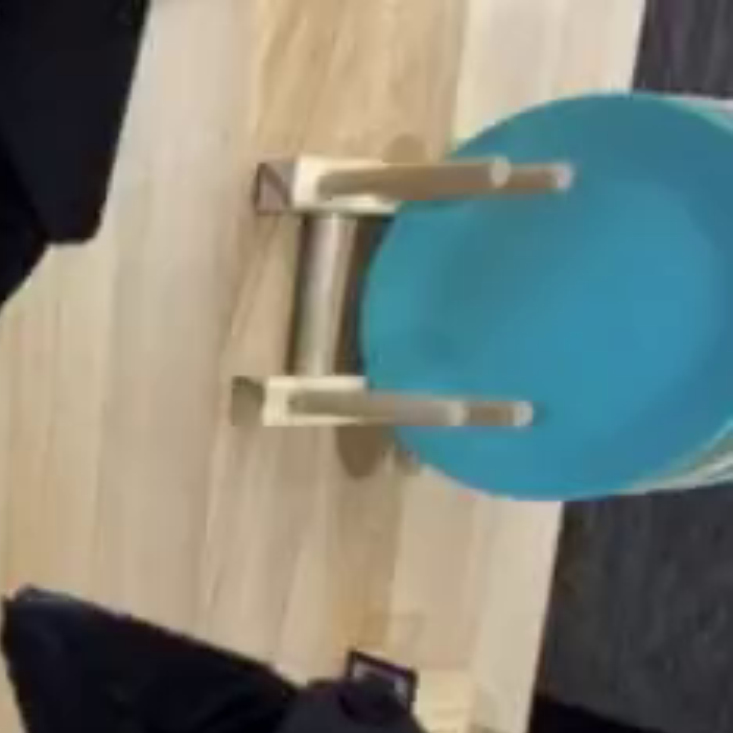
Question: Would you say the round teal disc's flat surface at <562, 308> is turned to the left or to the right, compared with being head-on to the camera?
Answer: to the left

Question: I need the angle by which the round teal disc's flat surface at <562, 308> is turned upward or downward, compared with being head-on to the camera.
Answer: upward by 5°

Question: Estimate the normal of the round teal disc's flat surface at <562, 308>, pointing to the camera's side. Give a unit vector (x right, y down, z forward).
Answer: x=-0.53, y=-0.05, z=-0.85

